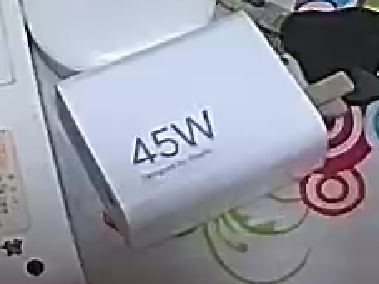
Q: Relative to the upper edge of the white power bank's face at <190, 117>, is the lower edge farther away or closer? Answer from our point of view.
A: Closer
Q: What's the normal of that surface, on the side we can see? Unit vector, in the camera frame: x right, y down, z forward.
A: x=0.00, y=-0.46, z=-0.89
